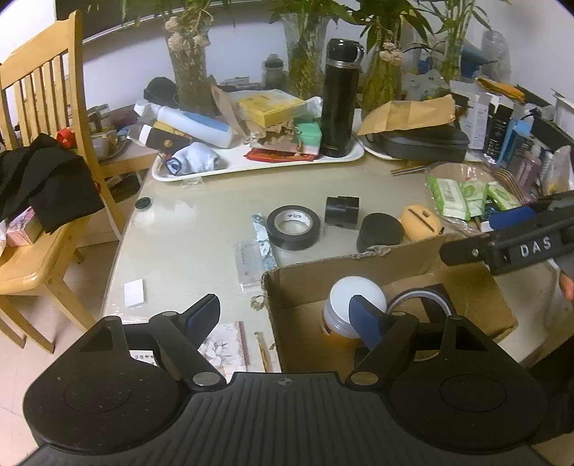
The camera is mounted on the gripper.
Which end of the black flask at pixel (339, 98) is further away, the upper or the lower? The lower end.
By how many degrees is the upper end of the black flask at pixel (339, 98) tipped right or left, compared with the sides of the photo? 4° right.
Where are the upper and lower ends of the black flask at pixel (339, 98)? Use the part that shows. (343, 38) and (334, 158)
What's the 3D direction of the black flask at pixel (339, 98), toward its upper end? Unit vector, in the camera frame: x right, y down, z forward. [-0.02, -0.69, -0.73]
